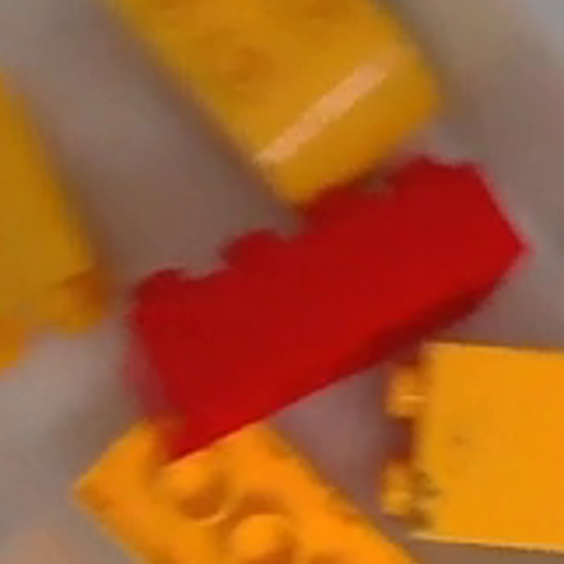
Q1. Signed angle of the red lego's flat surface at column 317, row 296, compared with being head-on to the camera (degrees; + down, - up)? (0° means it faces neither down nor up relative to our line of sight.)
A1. -12

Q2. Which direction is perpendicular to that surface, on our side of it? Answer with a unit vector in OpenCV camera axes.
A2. (0.07, -0.21, -0.97)

